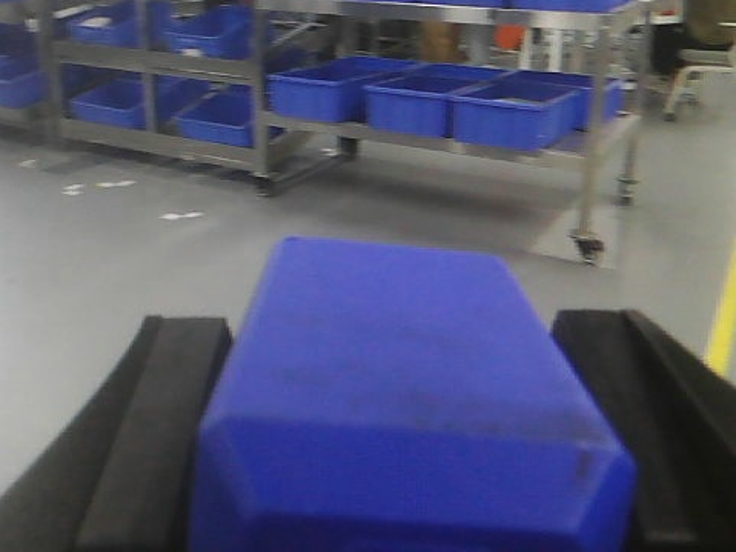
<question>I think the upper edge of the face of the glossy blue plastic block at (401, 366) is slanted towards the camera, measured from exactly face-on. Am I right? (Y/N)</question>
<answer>N</answer>
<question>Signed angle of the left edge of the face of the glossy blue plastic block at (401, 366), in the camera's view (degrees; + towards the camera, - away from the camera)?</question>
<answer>6</answer>
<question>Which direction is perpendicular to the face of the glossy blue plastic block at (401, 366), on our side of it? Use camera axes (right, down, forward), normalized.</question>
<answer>(0.03, -0.92, -0.40)</answer>
